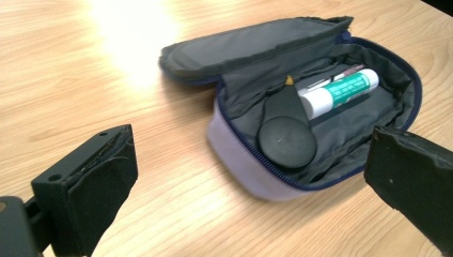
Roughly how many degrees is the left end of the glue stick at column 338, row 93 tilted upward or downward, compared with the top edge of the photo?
23° downward
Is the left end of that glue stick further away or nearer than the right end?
nearer
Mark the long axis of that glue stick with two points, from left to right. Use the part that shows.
column 303, row 107 and column 378, row 76
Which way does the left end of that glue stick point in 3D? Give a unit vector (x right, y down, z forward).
(-0.87, 0.35, -0.35)
